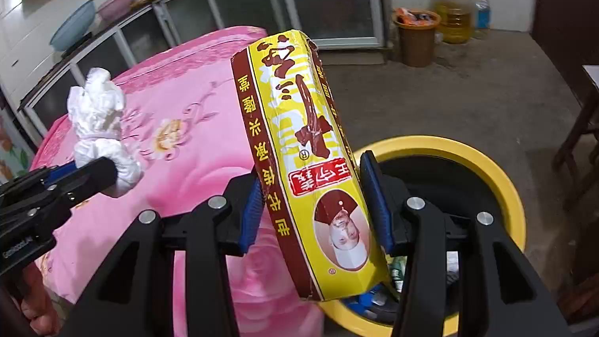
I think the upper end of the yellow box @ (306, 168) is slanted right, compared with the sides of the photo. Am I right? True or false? false
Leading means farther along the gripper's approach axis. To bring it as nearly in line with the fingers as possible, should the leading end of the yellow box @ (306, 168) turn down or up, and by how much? turn it down by 52°
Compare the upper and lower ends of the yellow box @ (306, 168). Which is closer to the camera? the lower end
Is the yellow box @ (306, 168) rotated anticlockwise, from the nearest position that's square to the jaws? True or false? true
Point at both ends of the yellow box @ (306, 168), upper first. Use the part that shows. (272, 34) and (345, 298)
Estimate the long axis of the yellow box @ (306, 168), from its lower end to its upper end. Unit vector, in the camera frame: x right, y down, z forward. [-0.25, -0.96, 0.11]
